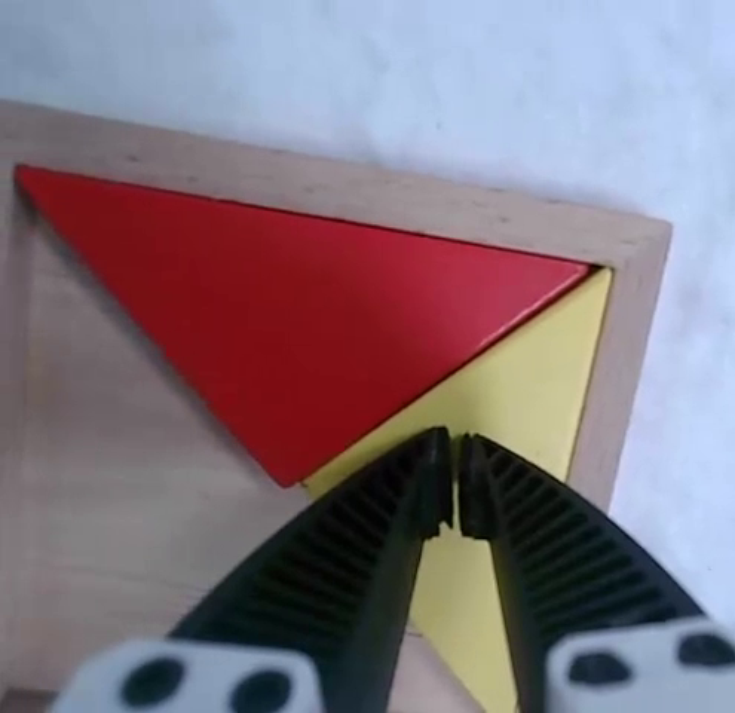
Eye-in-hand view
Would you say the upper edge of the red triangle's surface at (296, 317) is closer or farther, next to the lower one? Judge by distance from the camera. Closer.
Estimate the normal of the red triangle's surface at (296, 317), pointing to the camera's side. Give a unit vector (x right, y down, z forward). x=-0.05, y=0.20, z=-0.98
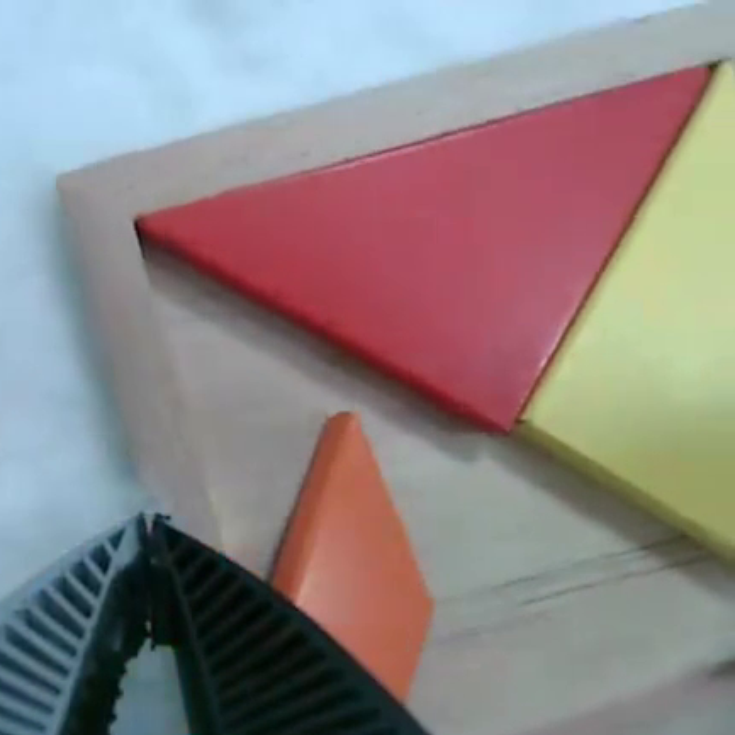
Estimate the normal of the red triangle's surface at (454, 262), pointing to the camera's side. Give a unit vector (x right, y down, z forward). x=0.29, y=0.00, z=-0.96
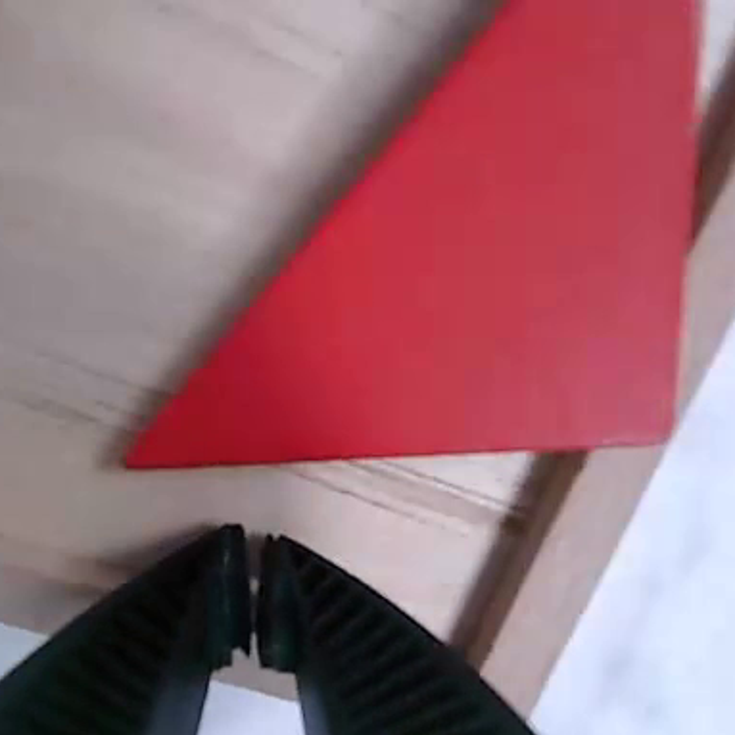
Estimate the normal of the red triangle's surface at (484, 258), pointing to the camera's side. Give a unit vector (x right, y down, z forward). x=0.11, y=0.16, z=-0.98
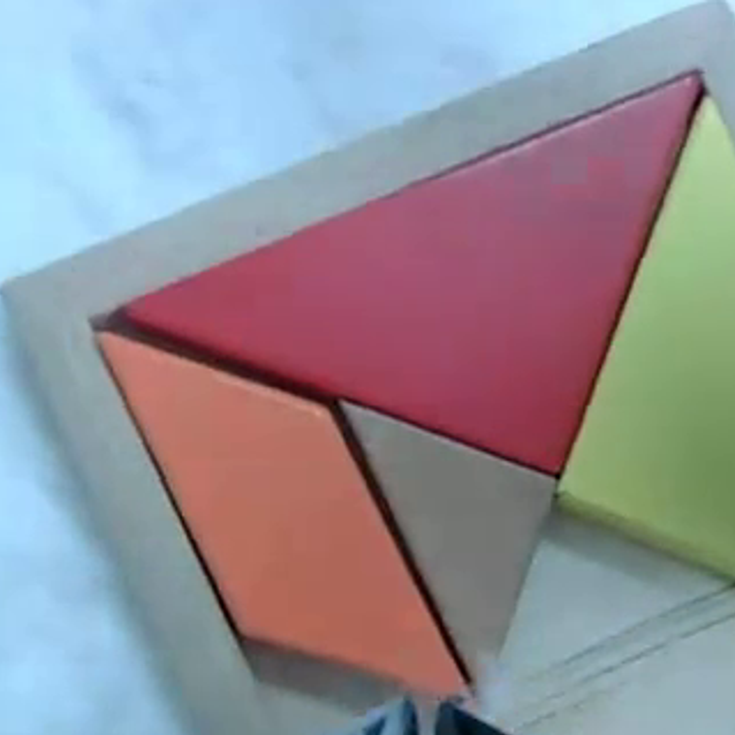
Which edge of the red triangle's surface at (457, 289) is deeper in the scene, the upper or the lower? The upper edge.
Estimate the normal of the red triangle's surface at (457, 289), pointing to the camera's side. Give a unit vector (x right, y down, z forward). x=0.00, y=-0.27, z=-0.96
